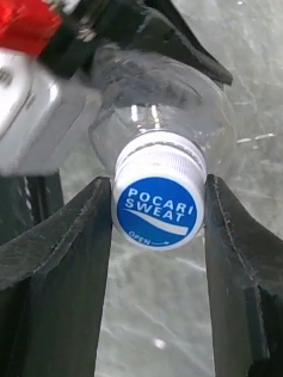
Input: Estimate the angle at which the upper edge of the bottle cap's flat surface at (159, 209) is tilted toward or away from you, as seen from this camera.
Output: toward by 31°
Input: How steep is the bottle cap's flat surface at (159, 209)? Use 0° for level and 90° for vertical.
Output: 25°
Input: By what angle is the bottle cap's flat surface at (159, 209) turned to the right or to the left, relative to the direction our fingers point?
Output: left by 1°
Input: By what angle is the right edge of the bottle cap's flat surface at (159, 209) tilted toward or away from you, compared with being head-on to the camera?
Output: toward by 4°
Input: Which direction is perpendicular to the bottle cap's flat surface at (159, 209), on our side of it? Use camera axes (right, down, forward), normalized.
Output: [-0.09, 0.47, -0.88]
